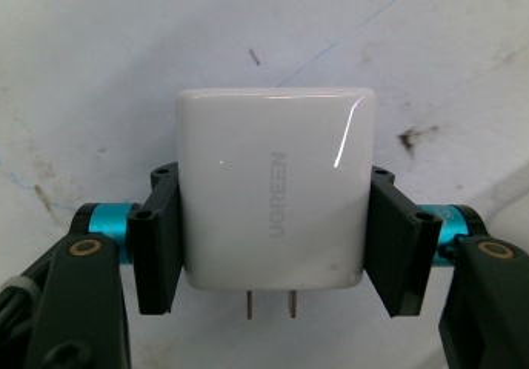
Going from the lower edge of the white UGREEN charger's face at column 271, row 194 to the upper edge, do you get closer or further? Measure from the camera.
Closer.
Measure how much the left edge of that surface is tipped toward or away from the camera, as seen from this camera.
Toward by 5°.
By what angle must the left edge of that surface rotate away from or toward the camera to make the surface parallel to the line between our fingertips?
Turn it toward the camera by 1°.
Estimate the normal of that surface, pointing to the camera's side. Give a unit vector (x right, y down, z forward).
[0.06, 0.21, -0.98]
